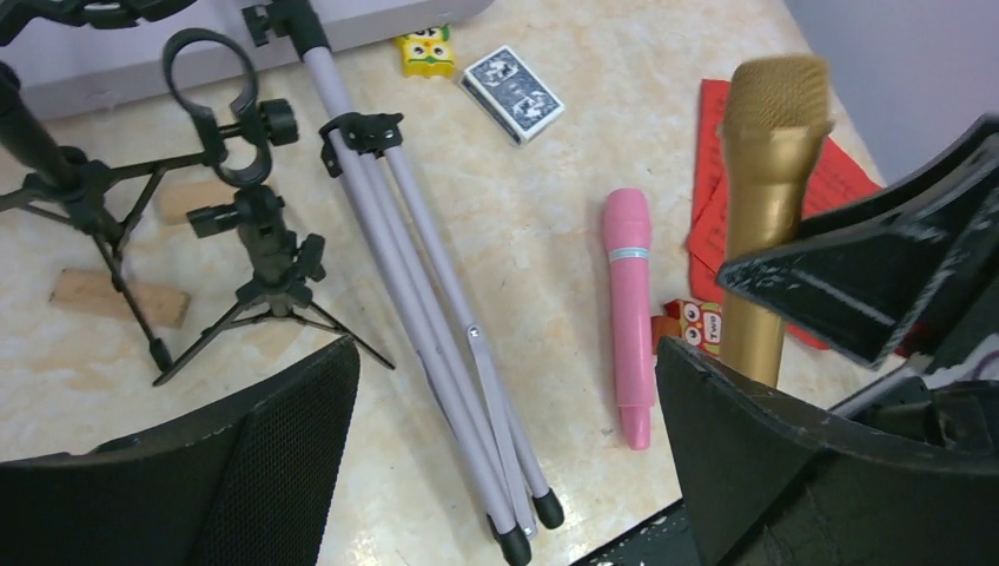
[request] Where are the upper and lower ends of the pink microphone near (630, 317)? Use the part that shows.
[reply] (623, 188) and (636, 449)
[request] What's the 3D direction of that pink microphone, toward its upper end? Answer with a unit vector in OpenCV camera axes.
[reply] (0.01, -0.97, 0.24)
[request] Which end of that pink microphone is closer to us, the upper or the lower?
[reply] The lower end
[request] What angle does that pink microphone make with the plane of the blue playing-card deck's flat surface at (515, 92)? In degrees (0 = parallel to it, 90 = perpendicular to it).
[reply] 3°
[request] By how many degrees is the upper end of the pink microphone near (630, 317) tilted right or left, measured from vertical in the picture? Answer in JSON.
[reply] {"direction": "left", "degrees": 3}
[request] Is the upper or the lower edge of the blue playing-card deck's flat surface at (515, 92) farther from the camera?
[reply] The upper edge
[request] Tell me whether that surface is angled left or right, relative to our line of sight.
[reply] Right
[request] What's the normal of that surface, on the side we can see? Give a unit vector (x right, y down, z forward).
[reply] (0.31, -0.28, -0.91)
